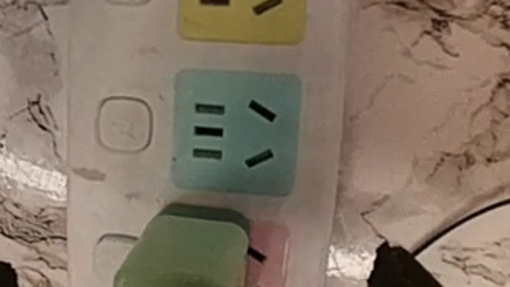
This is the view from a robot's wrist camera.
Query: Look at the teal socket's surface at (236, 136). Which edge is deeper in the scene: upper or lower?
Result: lower
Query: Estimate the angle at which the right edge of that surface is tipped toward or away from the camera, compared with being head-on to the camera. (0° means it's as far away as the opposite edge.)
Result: 6 degrees toward
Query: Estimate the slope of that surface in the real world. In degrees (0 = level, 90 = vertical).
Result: 0 degrees
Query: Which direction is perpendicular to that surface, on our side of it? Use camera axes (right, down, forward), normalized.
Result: (-0.07, 0.22, -0.97)
